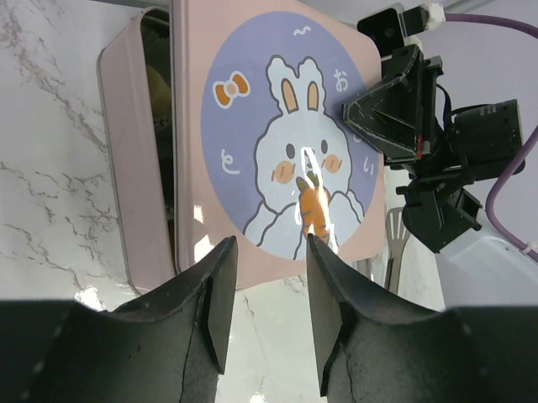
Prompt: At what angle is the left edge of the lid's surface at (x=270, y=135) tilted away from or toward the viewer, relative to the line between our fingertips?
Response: toward the viewer by 39°

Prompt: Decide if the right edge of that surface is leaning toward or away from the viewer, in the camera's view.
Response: away from the viewer

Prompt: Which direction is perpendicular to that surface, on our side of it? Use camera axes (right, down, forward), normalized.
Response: [0.62, 0.01, -0.79]

